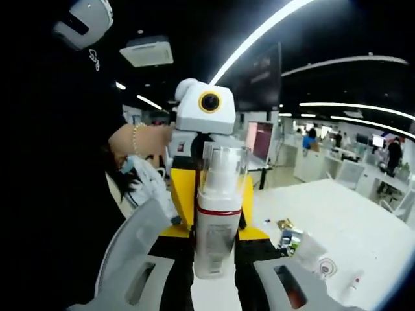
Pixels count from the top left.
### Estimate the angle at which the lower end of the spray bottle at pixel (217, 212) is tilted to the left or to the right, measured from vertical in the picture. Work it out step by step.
Ends: lower (210, 279); upper (223, 143)
Result: Left by 5°

